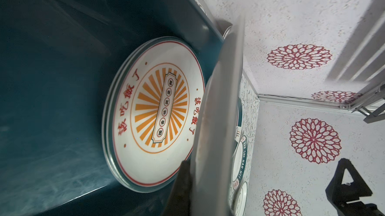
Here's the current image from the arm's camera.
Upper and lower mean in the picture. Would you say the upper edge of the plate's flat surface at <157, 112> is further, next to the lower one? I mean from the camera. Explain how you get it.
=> Normal (right, down, forward): x=0.84, y=0.17, z=-0.52
Result: no
